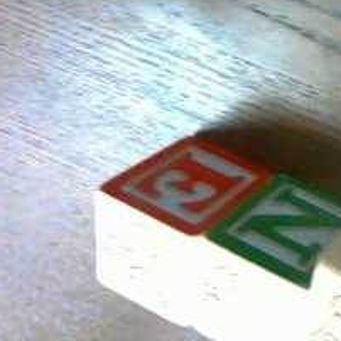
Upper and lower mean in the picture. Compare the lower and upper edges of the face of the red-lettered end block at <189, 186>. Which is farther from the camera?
The upper edge

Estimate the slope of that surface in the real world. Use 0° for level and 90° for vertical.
87 degrees

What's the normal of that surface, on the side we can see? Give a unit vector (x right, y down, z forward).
[-0.06, -0.78, -0.62]

